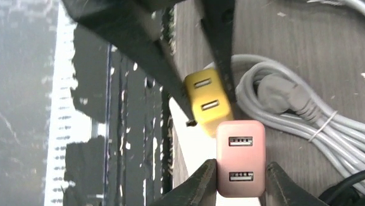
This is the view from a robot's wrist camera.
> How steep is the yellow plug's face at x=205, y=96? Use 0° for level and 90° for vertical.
7 deg
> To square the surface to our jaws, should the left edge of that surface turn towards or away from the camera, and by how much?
turn it towards the camera by 2 deg
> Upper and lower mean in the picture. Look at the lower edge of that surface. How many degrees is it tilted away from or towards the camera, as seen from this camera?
towards the camera by 23 deg
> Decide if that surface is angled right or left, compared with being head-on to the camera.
left
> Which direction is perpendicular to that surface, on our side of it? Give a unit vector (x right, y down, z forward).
[-0.25, -0.36, -0.90]
